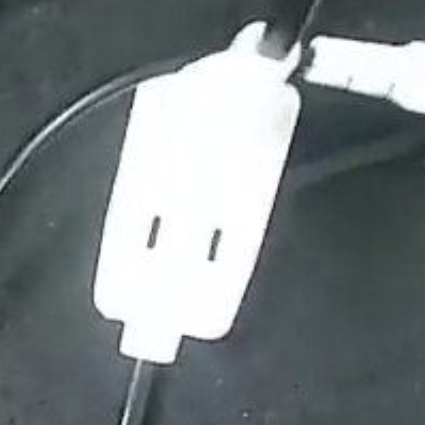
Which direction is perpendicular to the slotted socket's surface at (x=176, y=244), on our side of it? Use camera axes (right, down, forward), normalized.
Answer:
(0.06, 0.24, -0.97)
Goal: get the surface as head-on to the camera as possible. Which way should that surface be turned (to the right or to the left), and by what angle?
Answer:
Turn it to the left by 2 degrees.
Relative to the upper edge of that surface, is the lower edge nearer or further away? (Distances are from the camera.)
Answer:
Further away.
